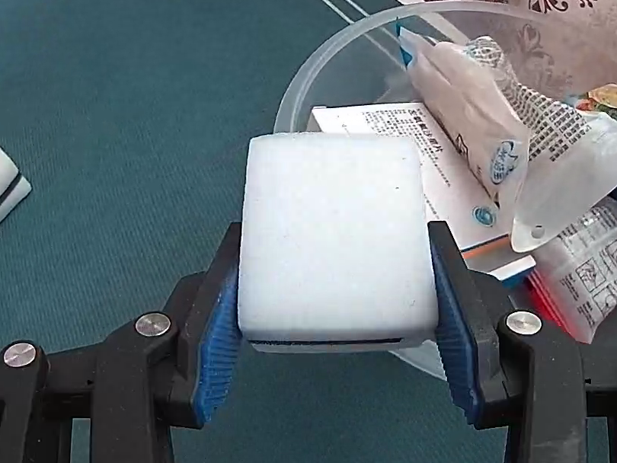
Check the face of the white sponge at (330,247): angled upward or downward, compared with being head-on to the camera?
up
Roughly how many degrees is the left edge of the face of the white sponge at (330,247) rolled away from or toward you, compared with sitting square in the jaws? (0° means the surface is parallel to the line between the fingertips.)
toward by 4 degrees
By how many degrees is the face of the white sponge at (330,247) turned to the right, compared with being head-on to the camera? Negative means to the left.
3
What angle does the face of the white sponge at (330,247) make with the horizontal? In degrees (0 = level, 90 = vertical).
7 degrees
